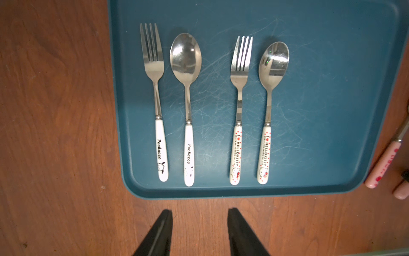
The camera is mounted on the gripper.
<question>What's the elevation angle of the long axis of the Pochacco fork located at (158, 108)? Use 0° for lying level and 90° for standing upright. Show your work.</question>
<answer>Ends: lower (164, 181); upper (151, 23)
Axis, upper to lower (right, down, forward): [0.04, 0.99, 0.13]
Up: [0.11, 0.22, -0.97]
Result: 6°</answer>
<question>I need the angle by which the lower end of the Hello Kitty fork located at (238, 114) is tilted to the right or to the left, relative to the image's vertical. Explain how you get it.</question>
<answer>Ends: lower (235, 185); upper (242, 36)
Result: left by 3°</answer>
